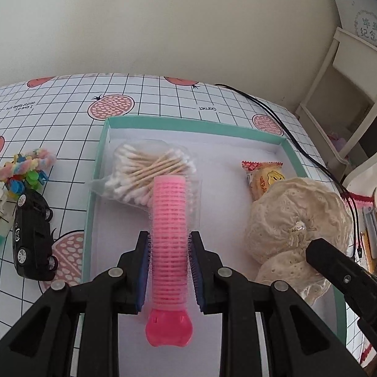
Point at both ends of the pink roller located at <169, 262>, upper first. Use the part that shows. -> <170, 175> and <167, 346>
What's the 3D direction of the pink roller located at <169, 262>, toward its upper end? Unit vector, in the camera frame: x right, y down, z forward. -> [-0.02, -0.94, 0.34]
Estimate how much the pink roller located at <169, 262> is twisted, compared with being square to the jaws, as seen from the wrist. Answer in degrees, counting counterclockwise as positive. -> -1
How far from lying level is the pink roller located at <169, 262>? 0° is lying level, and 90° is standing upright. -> 13 degrees
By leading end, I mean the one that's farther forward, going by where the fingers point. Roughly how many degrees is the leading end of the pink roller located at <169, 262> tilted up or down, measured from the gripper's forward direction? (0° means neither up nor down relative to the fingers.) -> 55 degrees up
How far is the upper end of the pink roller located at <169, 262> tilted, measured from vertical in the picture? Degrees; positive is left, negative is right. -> -1
